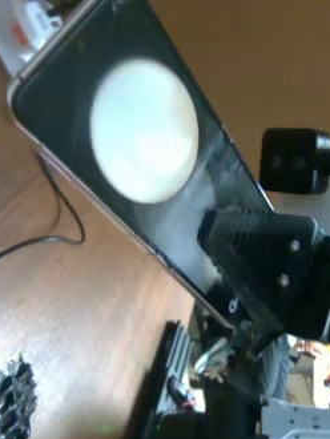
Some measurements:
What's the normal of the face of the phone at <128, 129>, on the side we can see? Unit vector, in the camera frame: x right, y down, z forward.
[0.68, 0.12, -0.73]
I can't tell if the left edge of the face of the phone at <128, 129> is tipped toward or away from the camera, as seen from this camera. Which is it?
toward
